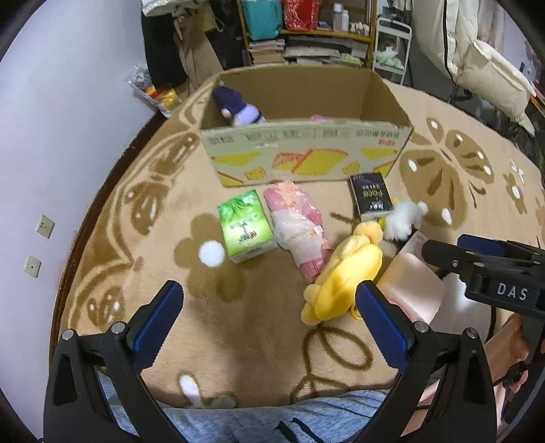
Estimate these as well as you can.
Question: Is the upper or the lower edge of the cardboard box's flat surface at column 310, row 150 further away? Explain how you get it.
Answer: Normal (right, down, forward): [0.05, 0.92, -0.38]
Result: Lower

